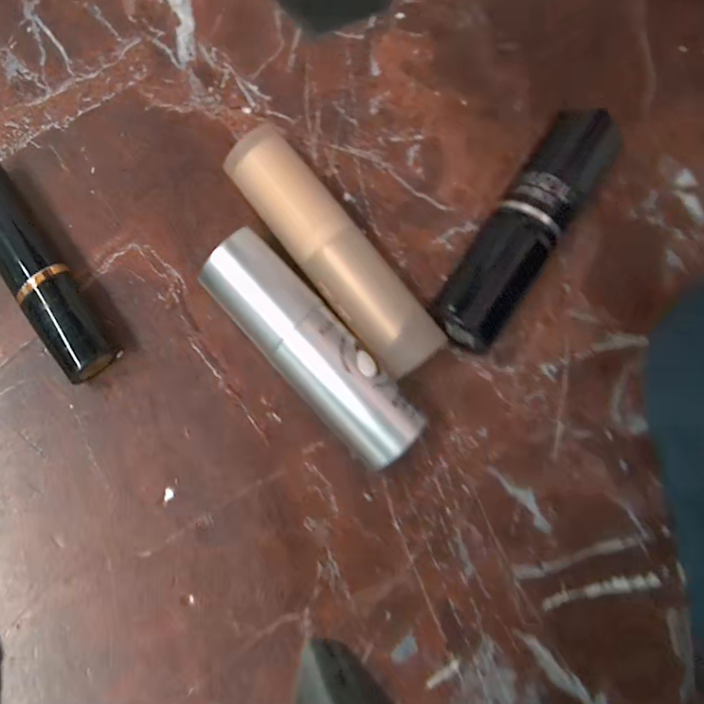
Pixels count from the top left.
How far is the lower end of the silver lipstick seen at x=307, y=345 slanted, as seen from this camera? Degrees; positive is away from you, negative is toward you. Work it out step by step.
Ends: lower x=405, y=451; upper x=217, y=247
Axis, upper to lower (right, down, forward): x=0.69, y=0.72, z=-0.04
Result: -5
